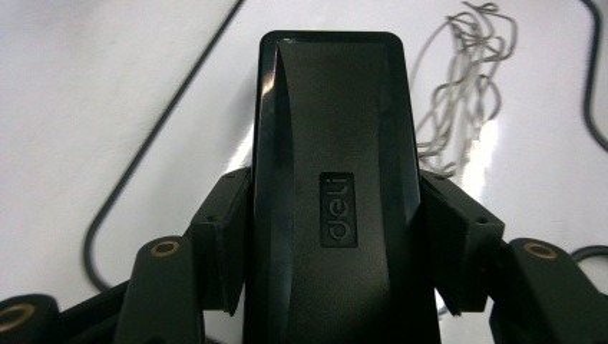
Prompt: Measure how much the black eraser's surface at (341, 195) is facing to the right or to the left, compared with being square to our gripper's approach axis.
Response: 2 degrees right

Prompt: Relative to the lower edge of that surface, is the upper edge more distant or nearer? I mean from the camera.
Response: more distant

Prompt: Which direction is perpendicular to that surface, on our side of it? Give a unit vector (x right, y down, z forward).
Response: (0.02, -0.32, -0.95)

